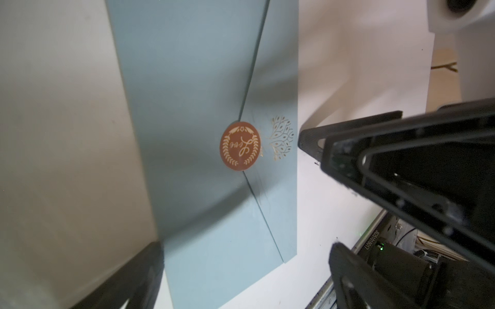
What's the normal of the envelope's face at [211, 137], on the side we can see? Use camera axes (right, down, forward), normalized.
[0.55, 0.20, -0.81]
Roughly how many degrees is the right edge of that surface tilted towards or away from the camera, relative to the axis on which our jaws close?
Away by 33°
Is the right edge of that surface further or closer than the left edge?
Further
